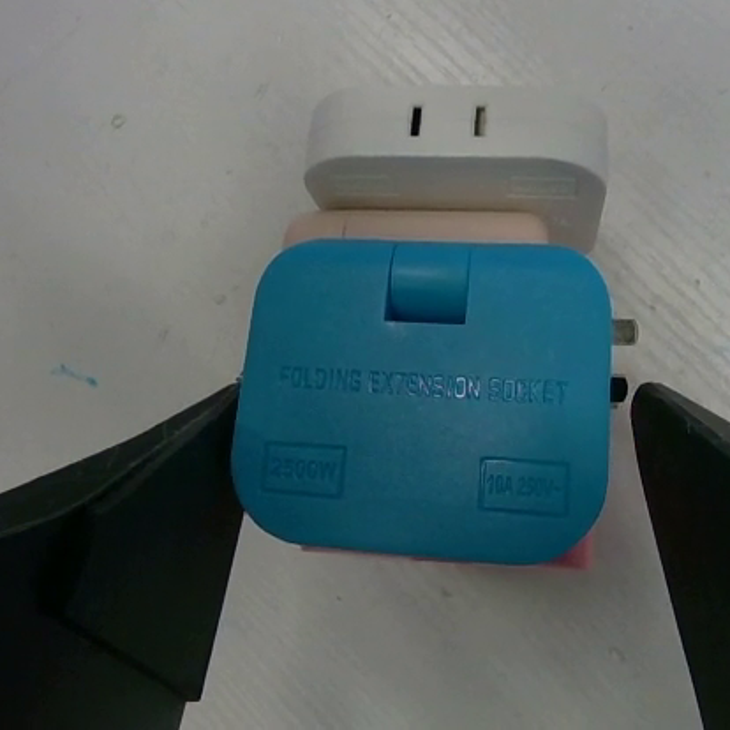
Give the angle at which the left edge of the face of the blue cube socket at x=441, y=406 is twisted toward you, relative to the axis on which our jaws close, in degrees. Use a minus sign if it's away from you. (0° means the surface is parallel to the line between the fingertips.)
-8

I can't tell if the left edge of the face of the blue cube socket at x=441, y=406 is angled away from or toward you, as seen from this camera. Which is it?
away

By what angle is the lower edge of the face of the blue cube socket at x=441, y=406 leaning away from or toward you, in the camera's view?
5° toward

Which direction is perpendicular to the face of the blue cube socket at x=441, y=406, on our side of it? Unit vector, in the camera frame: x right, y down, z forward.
(-0.25, -0.15, -0.96)

